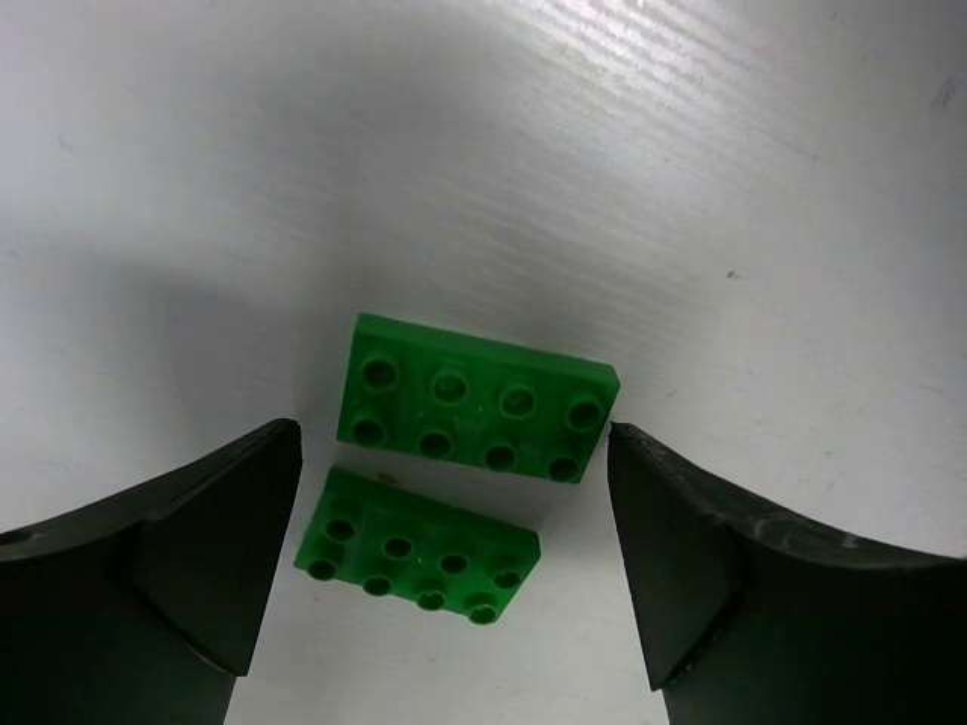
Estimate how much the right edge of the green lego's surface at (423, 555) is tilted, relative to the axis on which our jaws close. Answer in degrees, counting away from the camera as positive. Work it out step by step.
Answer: Normal (right, down, forward): [0.07, 0.43, -0.90]
Line between the fingertips: [1.00, 0.00, 0.01]
Result: 4
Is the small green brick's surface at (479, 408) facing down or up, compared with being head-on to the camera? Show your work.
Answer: Normal (right, down, forward): [0.04, 0.46, -0.89]
Result: Down
